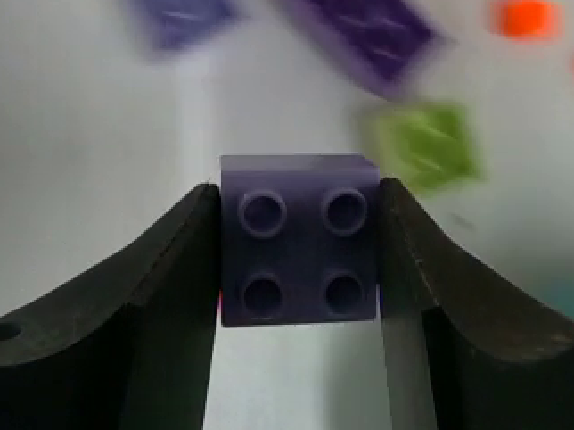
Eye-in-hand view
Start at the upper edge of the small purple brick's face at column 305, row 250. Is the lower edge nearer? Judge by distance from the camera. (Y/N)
N
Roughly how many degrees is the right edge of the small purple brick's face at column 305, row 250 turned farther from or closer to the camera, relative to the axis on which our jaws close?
9 degrees farther.
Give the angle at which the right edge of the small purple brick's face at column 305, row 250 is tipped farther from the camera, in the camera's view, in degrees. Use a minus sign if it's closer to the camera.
8
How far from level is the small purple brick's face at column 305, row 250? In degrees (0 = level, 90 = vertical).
12 degrees.
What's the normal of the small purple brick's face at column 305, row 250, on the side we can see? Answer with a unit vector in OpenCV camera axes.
[0.10, 0.19, -0.98]
